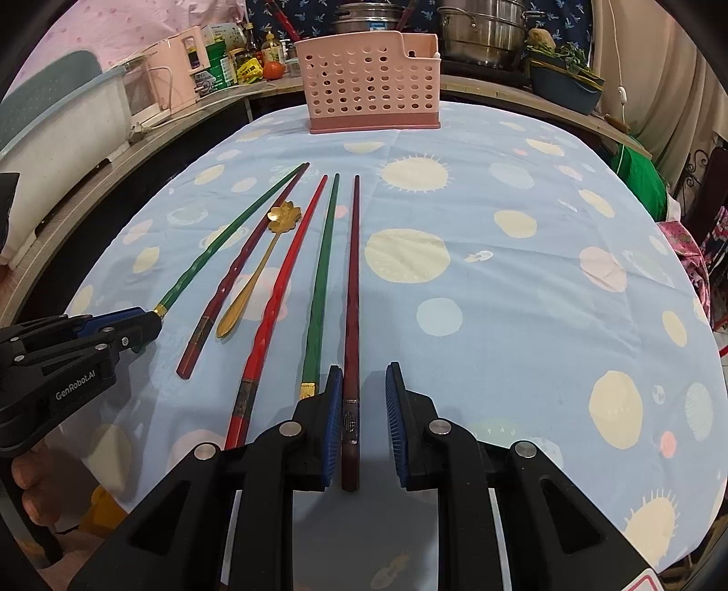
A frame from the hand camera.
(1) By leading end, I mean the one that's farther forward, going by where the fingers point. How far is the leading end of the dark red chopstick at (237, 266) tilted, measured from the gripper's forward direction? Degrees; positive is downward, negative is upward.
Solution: -39
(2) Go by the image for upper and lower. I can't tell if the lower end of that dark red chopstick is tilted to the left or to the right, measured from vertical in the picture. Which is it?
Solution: left
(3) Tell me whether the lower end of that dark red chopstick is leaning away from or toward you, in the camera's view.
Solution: toward
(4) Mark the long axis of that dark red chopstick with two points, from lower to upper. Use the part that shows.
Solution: (181, 377) and (308, 162)
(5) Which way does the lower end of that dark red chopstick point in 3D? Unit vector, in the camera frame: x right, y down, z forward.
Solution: x=-0.18, y=0.78, z=-0.60
